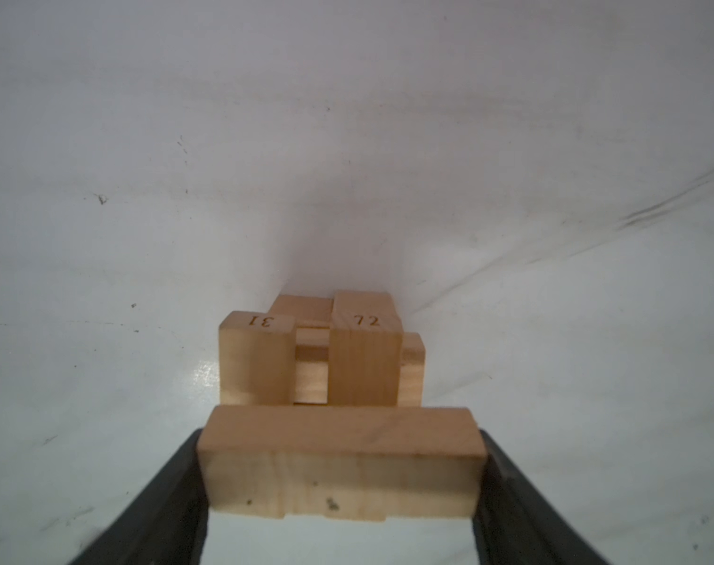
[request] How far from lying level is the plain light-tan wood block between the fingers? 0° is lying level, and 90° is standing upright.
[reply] 1 deg
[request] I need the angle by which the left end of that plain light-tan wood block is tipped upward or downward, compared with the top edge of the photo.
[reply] 1 deg down
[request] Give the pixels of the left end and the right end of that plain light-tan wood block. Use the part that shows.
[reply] [193, 466] and [488, 462]
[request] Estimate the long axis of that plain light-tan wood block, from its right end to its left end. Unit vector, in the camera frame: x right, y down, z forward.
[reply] [-1.00, 0.03, -0.03]
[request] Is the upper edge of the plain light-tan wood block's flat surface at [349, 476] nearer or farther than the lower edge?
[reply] nearer
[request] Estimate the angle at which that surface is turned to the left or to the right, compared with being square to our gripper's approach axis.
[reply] 2 deg left
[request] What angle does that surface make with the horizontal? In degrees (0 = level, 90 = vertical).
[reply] 5 deg
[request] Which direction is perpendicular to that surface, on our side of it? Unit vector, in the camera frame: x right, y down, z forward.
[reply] [0.03, 0.37, -0.93]
